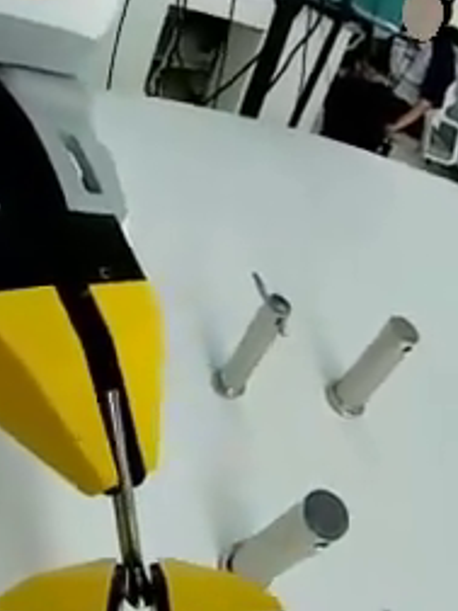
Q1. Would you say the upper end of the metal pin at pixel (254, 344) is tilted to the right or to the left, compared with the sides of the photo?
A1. right

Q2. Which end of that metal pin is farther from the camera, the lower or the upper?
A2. lower

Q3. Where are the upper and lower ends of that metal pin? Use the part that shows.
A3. (287, 294) and (221, 394)

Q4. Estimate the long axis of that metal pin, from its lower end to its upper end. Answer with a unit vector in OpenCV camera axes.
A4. (0.39, -0.69, -0.61)

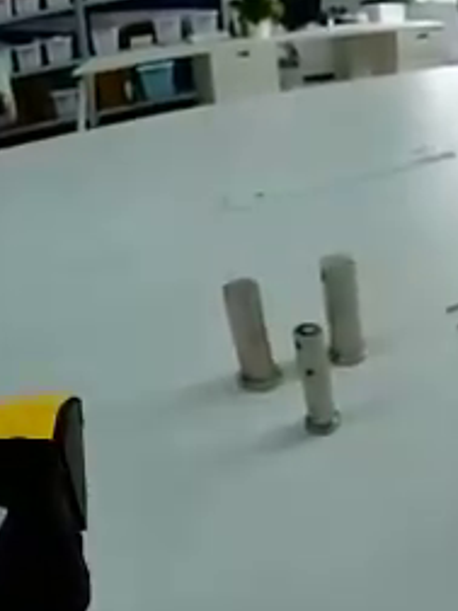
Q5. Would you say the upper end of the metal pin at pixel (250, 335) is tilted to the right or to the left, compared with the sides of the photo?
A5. left

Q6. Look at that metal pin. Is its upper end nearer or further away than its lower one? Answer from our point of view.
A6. nearer

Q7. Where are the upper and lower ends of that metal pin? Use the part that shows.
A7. (238, 279) and (263, 391)

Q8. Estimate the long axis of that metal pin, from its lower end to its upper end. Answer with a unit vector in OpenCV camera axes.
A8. (-0.18, -0.85, -0.50)

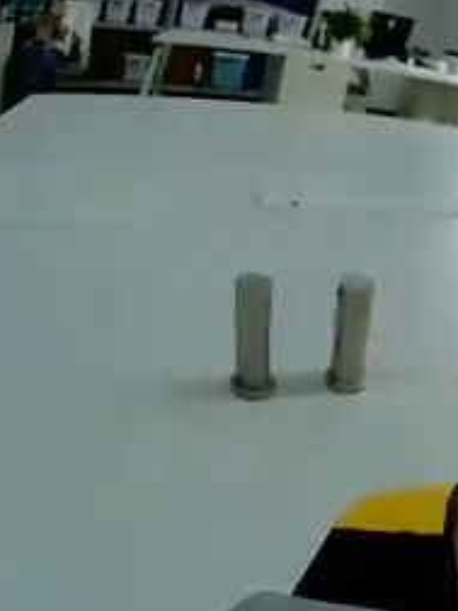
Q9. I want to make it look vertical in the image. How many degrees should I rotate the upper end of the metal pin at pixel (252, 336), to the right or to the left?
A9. 0°

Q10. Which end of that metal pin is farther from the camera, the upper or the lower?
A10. lower

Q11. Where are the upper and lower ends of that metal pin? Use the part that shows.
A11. (253, 274) and (254, 399)

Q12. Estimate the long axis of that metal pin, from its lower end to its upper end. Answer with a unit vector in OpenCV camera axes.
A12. (0.01, -0.87, -0.48)

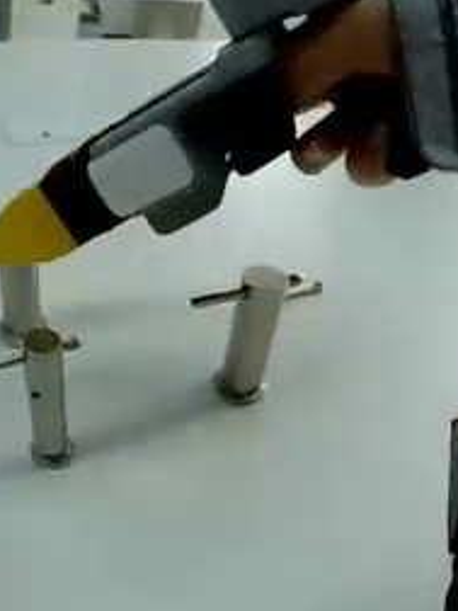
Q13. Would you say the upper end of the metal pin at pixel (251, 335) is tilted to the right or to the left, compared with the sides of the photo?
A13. right

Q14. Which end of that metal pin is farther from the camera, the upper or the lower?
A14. lower

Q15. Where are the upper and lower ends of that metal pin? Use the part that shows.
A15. (268, 266) and (233, 403)

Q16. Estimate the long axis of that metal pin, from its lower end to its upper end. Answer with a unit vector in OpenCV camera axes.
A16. (0.16, -0.79, -0.59)

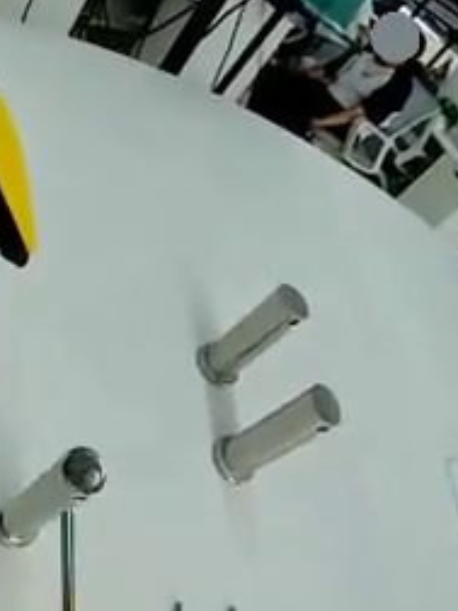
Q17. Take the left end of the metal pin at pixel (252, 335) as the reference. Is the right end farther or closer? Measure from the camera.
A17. closer

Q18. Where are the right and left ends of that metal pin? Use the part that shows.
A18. (301, 295) and (202, 375)

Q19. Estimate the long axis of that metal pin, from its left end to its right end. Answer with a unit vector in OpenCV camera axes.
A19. (0.63, -0.56, -0.54)

